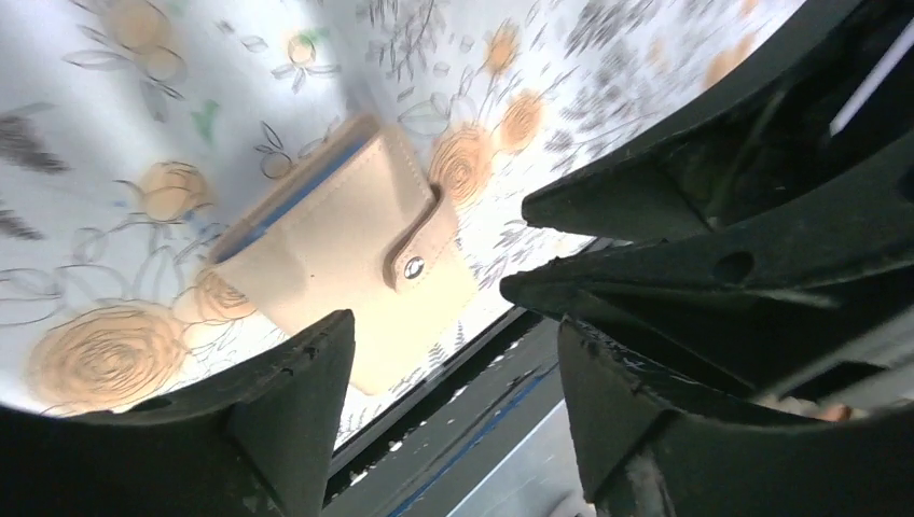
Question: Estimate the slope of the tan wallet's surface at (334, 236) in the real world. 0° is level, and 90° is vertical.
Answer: 6°.

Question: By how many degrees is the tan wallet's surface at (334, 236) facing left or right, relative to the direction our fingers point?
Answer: 41° right.

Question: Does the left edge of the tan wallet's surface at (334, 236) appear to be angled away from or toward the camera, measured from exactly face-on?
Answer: Toward.

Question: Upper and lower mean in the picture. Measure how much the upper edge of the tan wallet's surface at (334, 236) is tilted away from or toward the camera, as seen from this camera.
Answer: 20° toward.

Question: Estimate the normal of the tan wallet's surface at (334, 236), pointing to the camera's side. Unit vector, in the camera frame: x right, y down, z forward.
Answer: (0.61, 0.34, -0.71)

